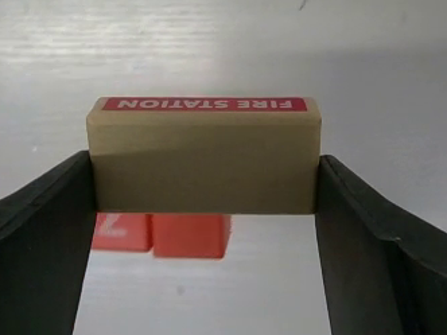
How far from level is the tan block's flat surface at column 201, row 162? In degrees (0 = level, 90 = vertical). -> 11 degrees
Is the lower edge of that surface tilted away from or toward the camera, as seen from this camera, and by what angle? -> away by 26 degrees
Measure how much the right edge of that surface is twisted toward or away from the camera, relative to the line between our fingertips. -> toward by 3 degrees
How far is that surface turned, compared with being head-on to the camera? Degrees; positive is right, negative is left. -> -7
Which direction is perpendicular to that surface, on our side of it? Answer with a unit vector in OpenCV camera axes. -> [-0.07, 0.44, -0.89]
